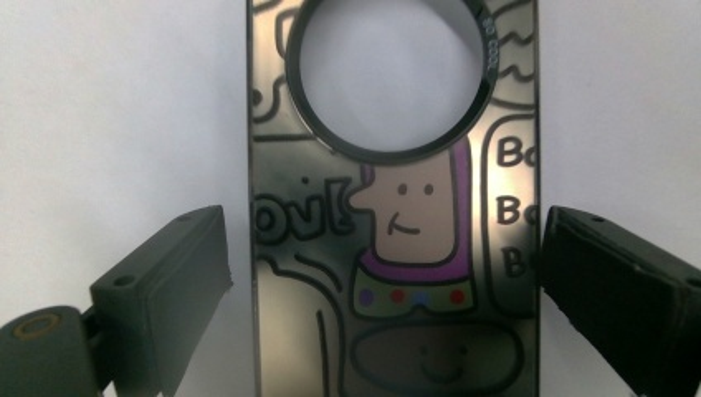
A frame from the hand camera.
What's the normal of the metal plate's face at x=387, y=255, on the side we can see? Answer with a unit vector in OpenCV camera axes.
x=-0.10, y=0.05, z=-0.99
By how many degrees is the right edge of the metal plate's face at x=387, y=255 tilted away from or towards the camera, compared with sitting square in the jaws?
6° towards
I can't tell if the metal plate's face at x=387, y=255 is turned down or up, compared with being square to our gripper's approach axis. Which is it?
Up
